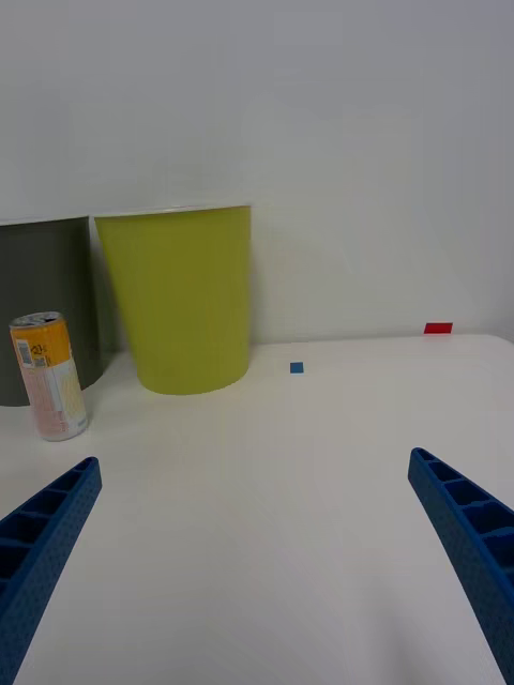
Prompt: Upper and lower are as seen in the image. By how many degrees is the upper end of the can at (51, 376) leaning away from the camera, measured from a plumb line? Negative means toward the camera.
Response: 1

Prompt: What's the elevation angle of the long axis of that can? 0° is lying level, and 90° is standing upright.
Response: 88 degrees

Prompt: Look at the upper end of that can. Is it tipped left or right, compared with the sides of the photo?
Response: left

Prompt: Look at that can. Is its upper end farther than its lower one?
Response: no

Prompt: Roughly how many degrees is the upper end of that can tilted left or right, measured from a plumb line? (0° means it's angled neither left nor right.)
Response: 1 degree left

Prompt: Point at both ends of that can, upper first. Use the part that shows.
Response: (34, 313) and (68, 438)

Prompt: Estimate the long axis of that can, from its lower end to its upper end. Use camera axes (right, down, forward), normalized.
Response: [-0.08, -0.94, -0.34]

